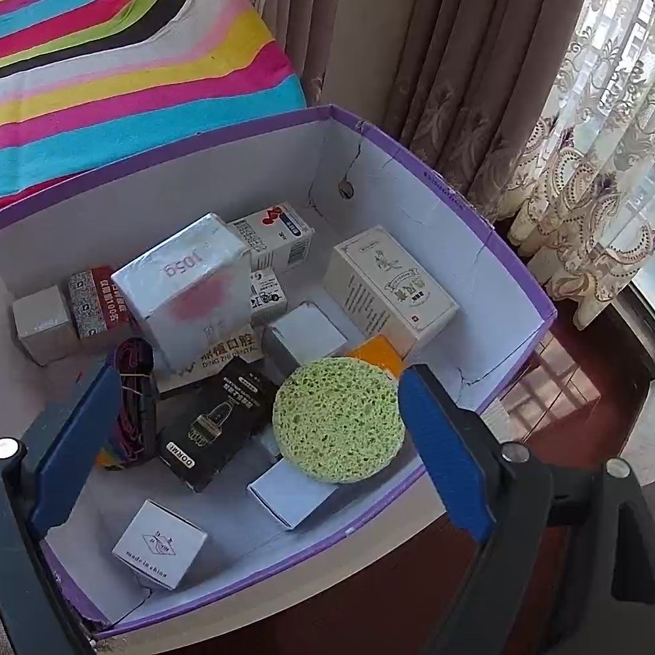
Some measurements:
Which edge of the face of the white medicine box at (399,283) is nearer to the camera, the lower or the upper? lower
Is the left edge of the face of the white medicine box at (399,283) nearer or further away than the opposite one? nearer
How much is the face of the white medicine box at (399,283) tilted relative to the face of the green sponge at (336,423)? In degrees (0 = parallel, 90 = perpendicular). 8 degrees
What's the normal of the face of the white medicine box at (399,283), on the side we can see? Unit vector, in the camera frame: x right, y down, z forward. (0.18, -0.47, -0.87)
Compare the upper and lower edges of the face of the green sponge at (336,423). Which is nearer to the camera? lower
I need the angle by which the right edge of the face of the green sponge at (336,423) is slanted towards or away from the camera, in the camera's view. away by 6 degrees
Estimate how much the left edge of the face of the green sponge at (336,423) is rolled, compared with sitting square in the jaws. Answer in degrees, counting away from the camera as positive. 4
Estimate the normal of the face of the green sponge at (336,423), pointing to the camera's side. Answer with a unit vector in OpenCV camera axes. (0.07, -0.54, -0.84)
